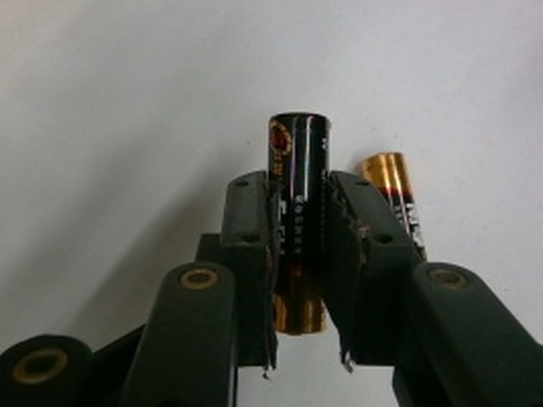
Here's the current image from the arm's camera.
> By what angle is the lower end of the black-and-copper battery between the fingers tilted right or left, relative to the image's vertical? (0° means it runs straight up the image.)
1 degree left.
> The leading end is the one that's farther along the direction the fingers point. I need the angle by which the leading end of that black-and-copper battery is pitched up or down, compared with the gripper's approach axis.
71 degrees up.
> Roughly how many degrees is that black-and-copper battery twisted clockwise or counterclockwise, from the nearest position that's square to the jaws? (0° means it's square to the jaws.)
0 degrees.
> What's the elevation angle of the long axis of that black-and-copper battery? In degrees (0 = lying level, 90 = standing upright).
13 degrees.
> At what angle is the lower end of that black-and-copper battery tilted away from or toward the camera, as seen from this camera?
3 degrees away from the camera.
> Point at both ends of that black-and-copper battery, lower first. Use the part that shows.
(299, 334) and (301, 112)
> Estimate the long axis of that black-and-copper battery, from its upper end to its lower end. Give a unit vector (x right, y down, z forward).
x=-0.01, y=1.00, z=0.01
